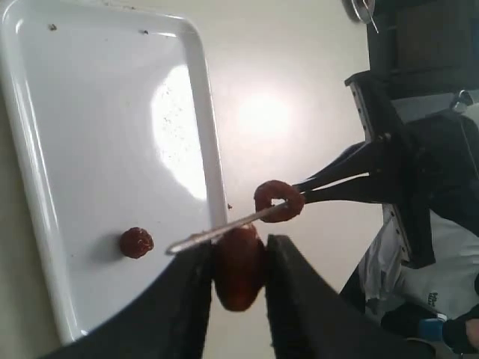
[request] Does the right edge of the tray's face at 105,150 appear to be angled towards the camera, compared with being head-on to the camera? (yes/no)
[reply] no
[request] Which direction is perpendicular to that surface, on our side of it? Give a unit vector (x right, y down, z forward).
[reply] x=0.82, y=0.00, z=-0.58
